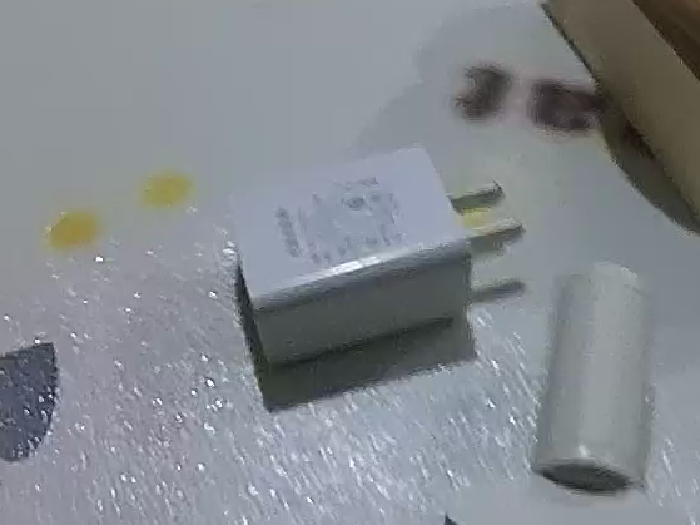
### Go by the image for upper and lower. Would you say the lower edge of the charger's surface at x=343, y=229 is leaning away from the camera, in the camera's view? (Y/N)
N

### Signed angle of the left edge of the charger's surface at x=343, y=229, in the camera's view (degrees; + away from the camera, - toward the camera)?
8

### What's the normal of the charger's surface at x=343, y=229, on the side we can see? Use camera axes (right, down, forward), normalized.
(-0.10, -0.62, -0.78)

